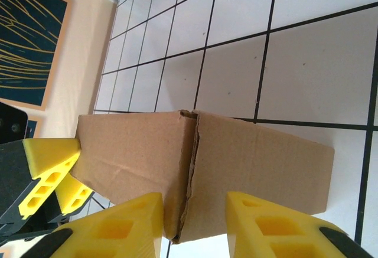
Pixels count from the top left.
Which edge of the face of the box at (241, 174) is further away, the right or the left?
the right edge
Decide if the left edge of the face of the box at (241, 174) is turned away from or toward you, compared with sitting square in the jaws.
toward me
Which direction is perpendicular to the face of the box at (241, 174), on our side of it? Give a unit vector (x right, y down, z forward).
[0.63, 0.06, -0.77]
